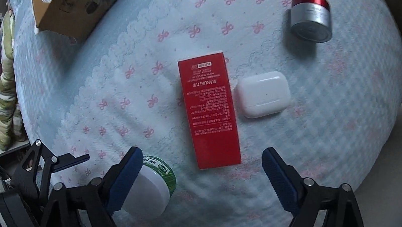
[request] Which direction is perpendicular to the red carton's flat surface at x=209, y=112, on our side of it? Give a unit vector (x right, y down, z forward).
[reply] (-0.15, 0.15, -0.98)
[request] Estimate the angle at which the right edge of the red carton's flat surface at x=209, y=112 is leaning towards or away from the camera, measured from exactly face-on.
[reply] 5° towards the camera
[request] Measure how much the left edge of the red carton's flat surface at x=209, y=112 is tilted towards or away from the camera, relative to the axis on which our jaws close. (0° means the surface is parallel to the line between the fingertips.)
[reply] 8° away from the camera
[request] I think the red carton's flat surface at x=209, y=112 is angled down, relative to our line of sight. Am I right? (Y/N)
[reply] Y
